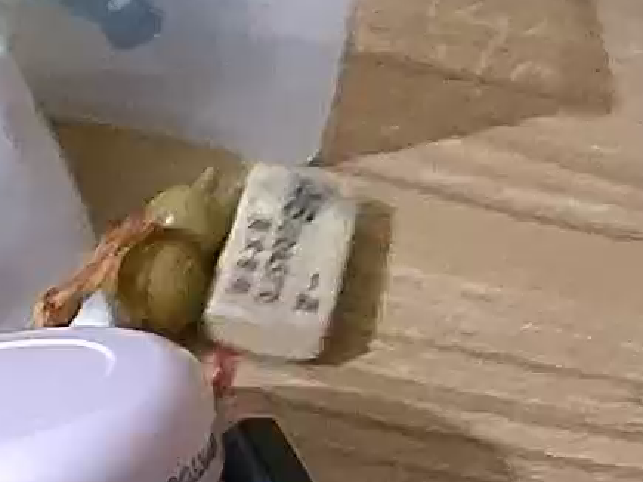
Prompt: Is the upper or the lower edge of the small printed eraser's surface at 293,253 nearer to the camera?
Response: Lower

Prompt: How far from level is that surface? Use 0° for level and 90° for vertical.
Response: 2 degrees

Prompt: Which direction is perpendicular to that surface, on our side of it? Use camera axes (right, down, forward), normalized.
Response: (0.18, -0.62, -0.76)

